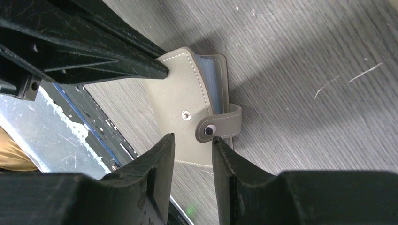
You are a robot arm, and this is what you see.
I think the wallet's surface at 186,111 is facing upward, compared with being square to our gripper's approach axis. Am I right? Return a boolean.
True

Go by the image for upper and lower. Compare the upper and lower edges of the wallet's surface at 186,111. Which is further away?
Lower.

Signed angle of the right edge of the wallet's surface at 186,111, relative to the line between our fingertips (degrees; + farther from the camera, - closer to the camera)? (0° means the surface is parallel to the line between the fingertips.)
-34

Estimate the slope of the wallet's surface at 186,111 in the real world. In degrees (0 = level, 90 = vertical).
4°.

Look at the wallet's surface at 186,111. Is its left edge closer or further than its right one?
Further.

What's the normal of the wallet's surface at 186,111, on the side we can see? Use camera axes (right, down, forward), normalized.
[-0.55, 0.43, -0.72]

